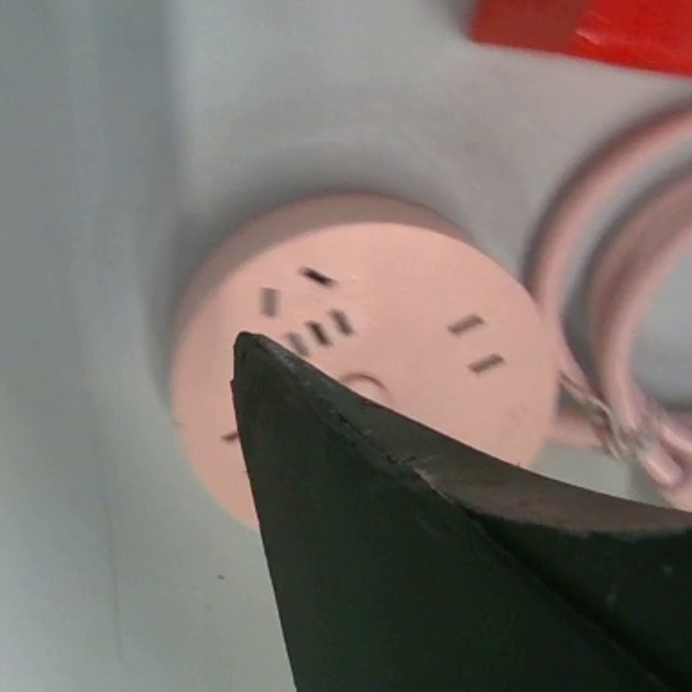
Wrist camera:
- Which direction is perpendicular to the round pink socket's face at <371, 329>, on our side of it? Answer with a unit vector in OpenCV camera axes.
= (0.19, 0.40, -0.90)
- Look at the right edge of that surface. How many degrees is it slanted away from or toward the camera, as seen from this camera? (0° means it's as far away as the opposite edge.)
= Away by 14 deg
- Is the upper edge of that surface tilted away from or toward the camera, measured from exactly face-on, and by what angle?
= Toward by 23 deg
